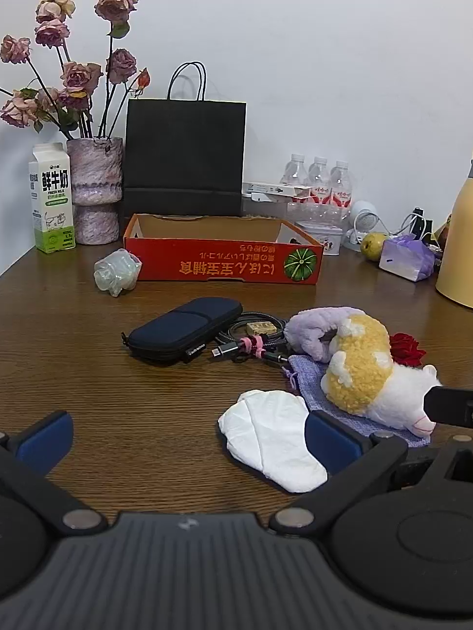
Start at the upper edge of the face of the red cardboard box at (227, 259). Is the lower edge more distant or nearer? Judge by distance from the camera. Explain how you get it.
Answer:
Normal (right, down, forward): [0.18, 0.47, -0.87]
Result: more distant
